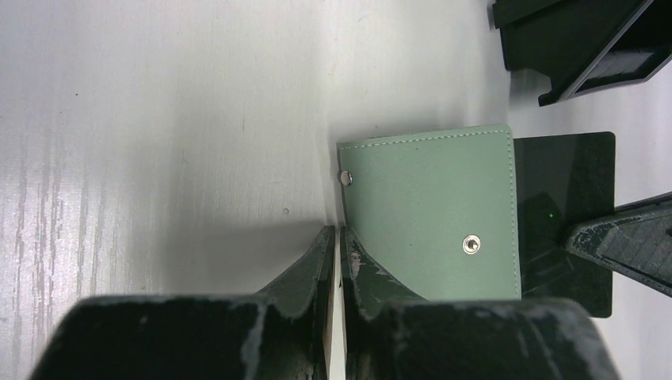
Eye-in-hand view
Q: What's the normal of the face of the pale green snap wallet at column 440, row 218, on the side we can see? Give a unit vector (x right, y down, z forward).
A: x=0.08, y=0.08, z=-0.99
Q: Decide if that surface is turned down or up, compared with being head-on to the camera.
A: Down.
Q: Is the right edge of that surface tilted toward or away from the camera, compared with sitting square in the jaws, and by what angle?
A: Away from the camera by 6 degrees.
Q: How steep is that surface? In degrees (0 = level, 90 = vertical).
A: 24 degrees.
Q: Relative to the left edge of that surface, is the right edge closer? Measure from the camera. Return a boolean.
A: False
